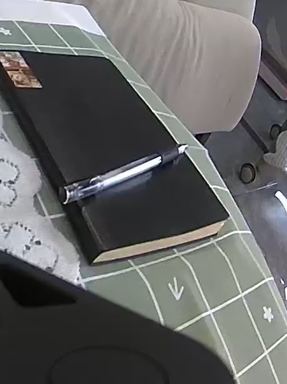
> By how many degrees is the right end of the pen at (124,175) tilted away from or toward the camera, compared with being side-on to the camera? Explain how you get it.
Ends: right (185,149); left (61,197)
Axis, left to right (right, down, forward): [0.57, -0.22, 0.79]
Result: 52 degrees away
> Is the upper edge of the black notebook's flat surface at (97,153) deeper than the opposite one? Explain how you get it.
Normal (right, down, forward): [0.50, -0.67, -0.55]
Result: yes
